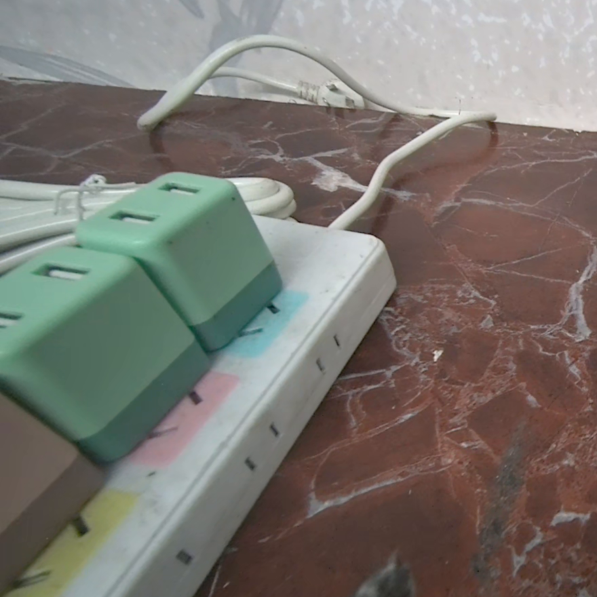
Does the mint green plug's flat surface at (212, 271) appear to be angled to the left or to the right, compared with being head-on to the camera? right
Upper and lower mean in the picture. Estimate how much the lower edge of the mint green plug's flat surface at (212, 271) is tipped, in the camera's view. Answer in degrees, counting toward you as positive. -9
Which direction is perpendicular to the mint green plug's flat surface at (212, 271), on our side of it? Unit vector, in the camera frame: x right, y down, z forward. (0.81, 0.12, -0.57)
